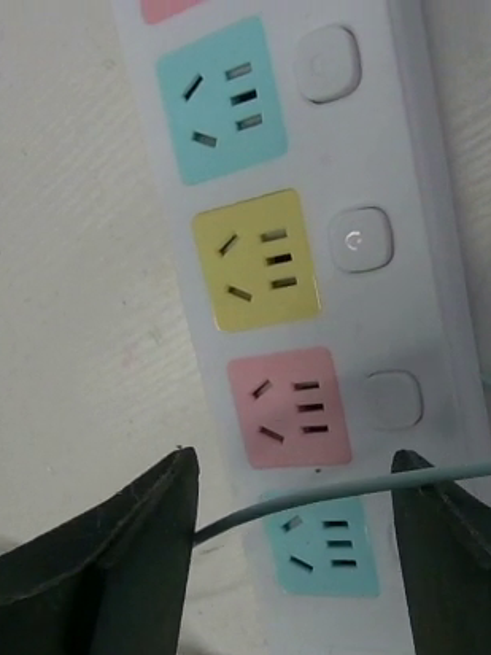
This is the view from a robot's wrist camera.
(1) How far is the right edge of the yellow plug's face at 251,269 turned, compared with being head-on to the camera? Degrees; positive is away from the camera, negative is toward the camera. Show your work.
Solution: Normal (right, down, forward): [-0.45, 0.18, -0.87]
Result: -26
